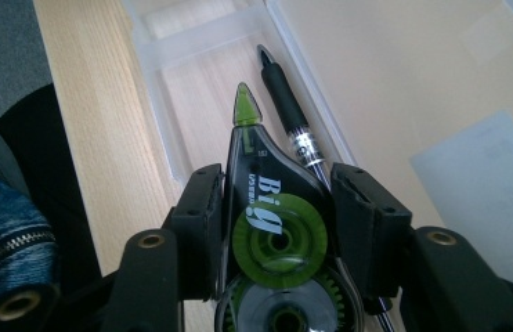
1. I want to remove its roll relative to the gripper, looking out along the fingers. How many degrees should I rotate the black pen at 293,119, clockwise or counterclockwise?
turn it 26° CW
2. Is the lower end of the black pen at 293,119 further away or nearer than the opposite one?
nearer
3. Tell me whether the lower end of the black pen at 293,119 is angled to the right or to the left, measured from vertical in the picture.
right
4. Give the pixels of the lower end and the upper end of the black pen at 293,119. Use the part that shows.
328,190 and 257,45
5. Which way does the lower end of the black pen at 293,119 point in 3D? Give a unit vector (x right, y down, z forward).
x=0.38, y=0.89, z=-0.24
